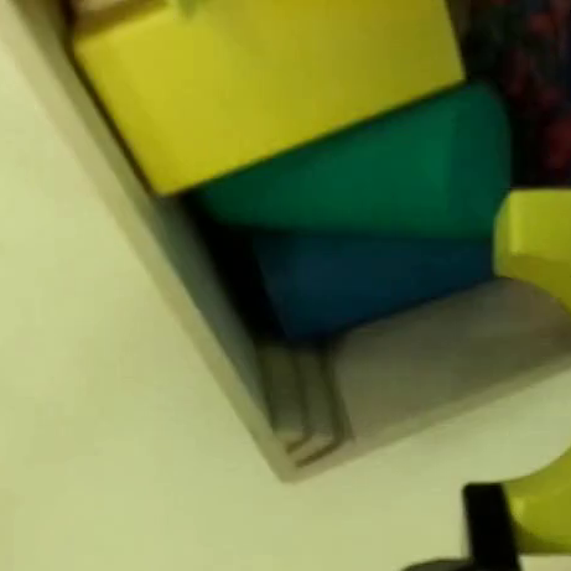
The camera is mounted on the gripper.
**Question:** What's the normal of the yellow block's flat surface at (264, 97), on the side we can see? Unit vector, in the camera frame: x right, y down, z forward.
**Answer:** [0.10, 0.46, -0.88]

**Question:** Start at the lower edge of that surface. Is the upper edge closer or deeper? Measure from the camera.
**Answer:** Closer.

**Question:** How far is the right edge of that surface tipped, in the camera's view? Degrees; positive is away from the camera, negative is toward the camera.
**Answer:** 5

